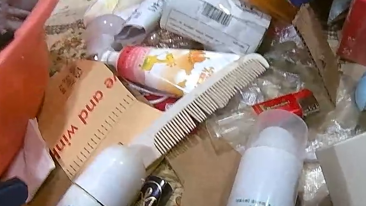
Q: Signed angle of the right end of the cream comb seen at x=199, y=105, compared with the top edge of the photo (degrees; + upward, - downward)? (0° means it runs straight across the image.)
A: 39
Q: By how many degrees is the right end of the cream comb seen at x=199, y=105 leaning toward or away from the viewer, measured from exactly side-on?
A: away from the viewer by 7°
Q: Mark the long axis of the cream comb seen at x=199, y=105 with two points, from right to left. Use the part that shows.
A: x=262, y=56 and x=137, y=157
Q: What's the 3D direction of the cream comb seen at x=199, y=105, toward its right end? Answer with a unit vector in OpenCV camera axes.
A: (0.78, -0.63, 0.08)
